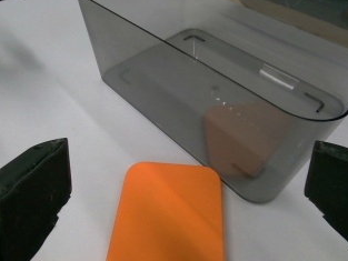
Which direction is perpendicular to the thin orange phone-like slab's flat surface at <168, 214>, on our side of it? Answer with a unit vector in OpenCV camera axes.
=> x=0.00, y=-0.63, z=-0.78
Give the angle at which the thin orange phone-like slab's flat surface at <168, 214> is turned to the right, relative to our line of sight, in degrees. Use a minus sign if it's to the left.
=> -1
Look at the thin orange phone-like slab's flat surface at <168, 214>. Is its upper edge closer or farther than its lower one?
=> farther
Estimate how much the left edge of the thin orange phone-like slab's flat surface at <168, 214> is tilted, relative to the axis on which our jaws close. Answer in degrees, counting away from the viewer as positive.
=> 2
